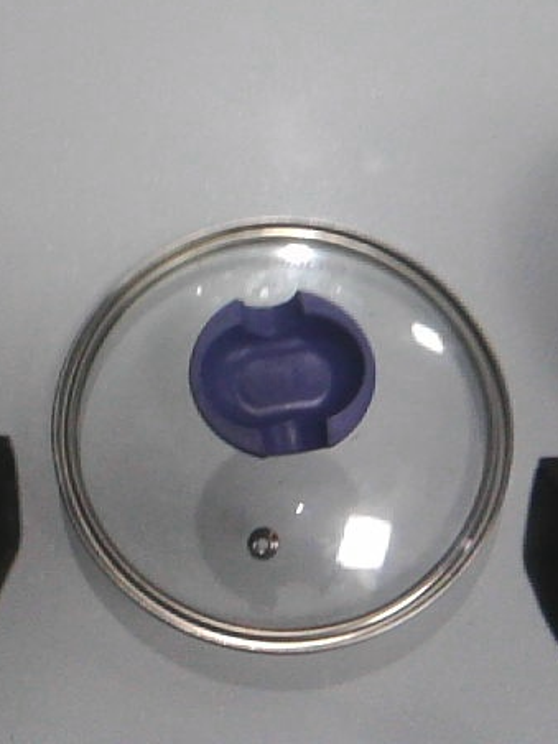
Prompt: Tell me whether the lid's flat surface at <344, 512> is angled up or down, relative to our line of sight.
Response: Up.

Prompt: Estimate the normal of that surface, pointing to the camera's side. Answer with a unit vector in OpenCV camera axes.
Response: x=-0.02, y=-0.33, z=-0.94

